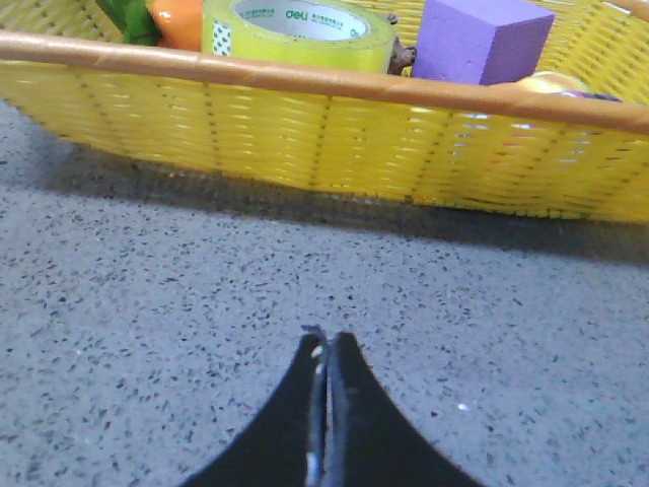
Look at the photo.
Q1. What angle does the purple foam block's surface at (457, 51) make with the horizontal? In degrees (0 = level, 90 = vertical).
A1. 87 deg

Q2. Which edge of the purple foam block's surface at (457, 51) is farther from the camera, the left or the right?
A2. left

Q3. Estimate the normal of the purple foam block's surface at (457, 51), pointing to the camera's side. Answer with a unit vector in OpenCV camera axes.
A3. [-0.82, 0.33, -0.47]

